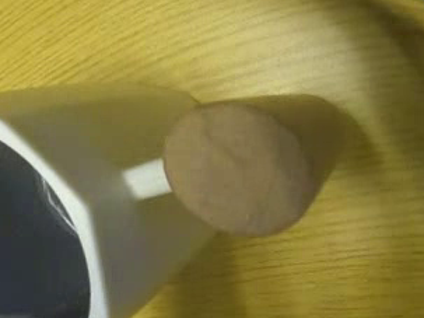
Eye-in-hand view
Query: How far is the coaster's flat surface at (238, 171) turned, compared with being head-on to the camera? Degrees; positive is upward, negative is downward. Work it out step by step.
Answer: Normal (right, down, forward): [-0.43, 0.05, -0.90]
Result: -4
